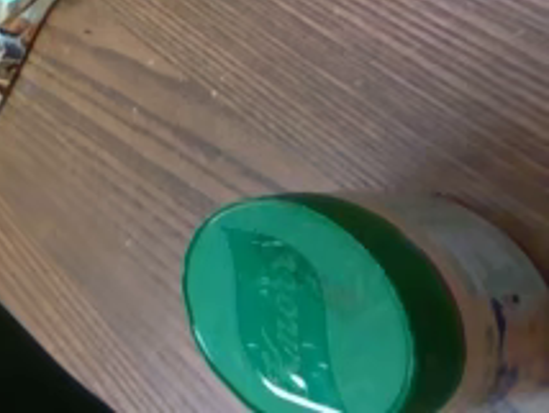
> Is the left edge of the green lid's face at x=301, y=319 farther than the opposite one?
Yes
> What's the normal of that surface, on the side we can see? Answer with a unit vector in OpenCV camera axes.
x=-0.50, y=0.03, z=-0.86
